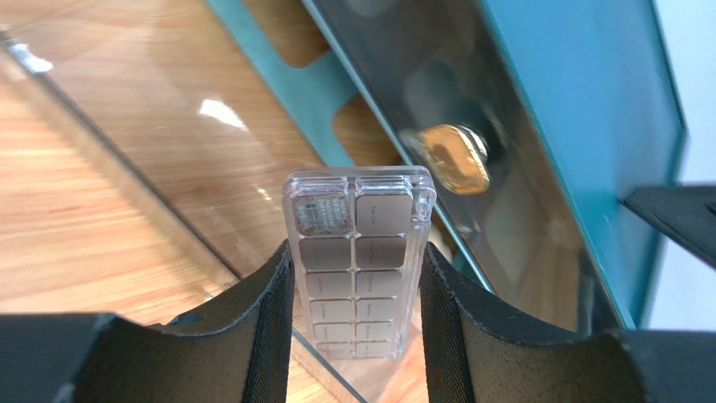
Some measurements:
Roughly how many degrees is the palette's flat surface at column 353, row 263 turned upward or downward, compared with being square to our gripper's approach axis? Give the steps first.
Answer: Normal (right, down, forward): x=0.04, y=0.61, z=-0.79
Fingers: x=0.02, y=-0.76, z=0.65
Result: up by 12 deg
